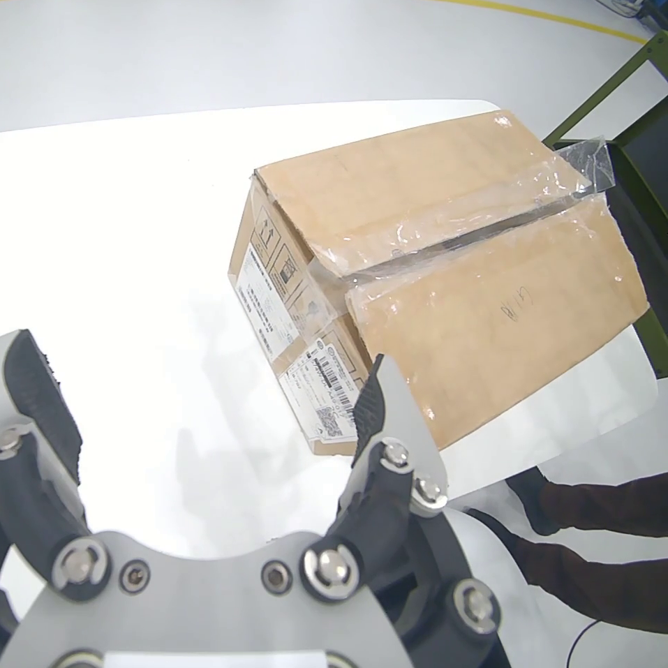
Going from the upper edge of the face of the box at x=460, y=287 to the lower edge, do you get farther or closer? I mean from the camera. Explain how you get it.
Normal (right, down, forward): x=0.46, y=-0.28, z=-0.84
Result: closer
